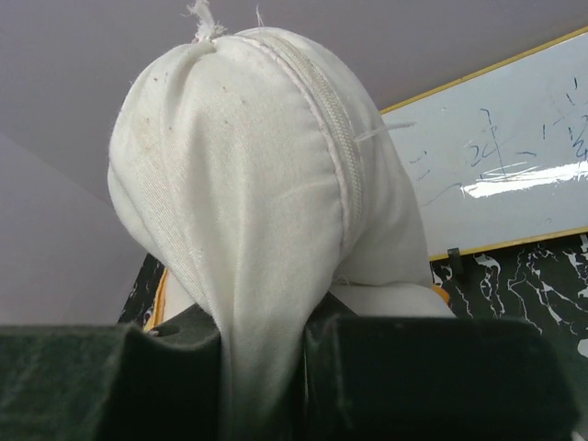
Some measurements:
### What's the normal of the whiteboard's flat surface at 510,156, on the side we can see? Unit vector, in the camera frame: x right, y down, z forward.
(-0.52, -0.01, -0.85)

